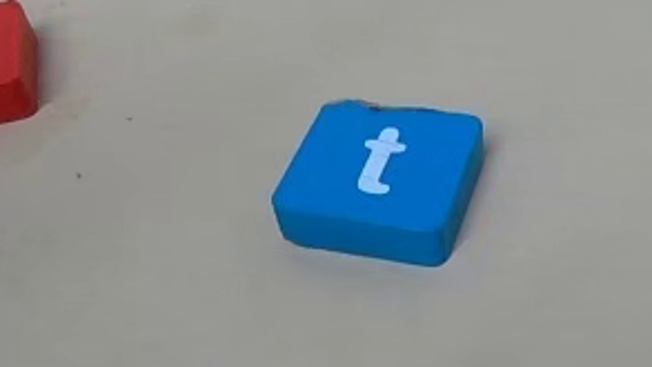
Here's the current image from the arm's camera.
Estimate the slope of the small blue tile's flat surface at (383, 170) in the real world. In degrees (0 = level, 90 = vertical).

4°

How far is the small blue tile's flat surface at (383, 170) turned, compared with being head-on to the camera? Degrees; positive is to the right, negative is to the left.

-8

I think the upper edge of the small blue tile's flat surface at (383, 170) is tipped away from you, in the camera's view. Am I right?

yes

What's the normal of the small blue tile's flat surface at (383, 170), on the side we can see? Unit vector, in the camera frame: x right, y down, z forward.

[-0.15, -0.69, -0.71]

